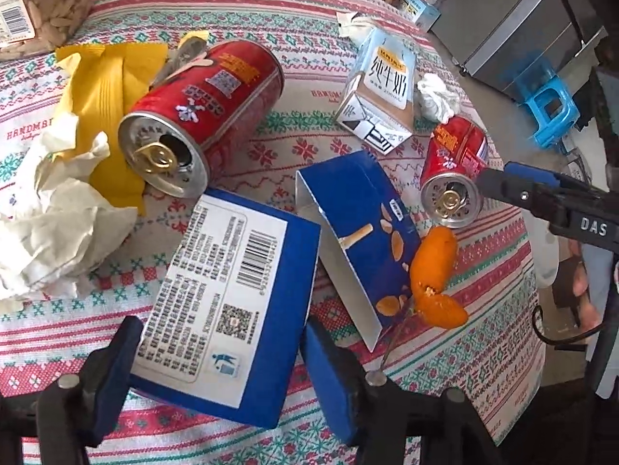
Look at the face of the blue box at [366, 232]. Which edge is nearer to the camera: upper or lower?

lower

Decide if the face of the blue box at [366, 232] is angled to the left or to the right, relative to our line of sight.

right

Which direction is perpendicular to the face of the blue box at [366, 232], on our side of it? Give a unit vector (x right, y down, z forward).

[0.52, -0.36, -0.77]

